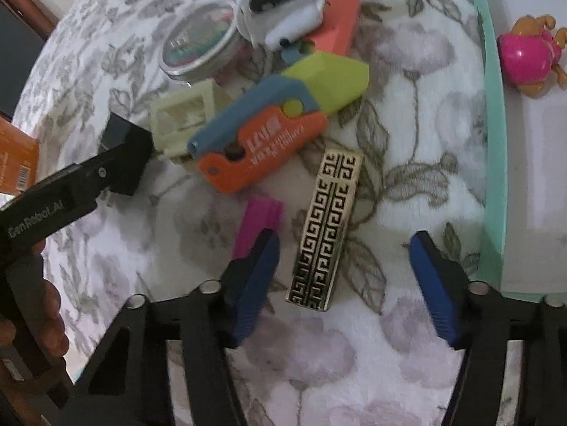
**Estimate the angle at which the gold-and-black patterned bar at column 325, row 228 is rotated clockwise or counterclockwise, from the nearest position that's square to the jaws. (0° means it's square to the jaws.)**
clockwise by 16 deg

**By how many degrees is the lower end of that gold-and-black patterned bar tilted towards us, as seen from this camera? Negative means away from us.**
0

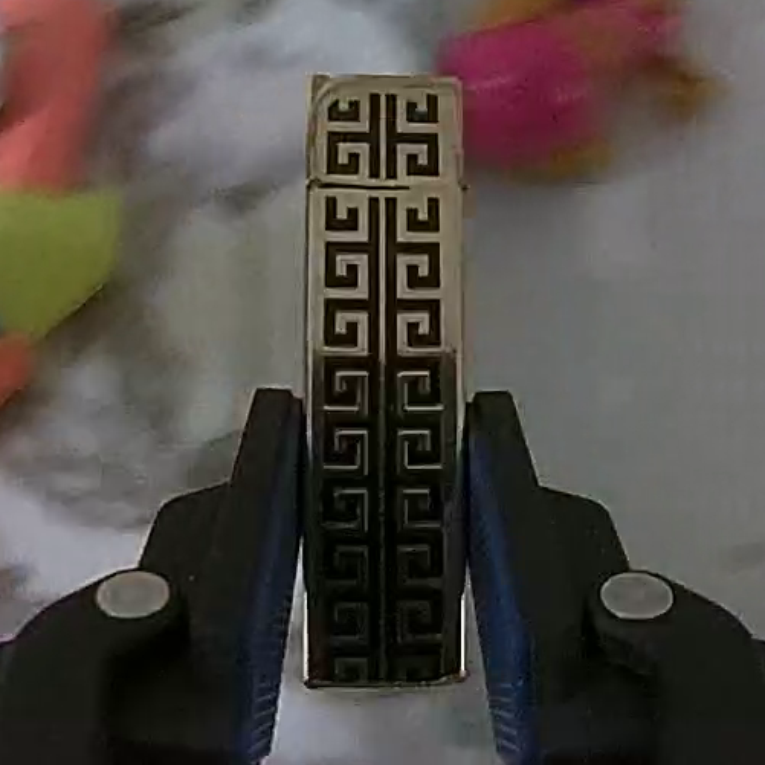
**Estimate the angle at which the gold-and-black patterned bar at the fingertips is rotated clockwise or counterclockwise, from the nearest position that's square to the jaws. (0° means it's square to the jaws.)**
clockwise by 1 deg

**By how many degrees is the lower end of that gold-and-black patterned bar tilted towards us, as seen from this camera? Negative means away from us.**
-3

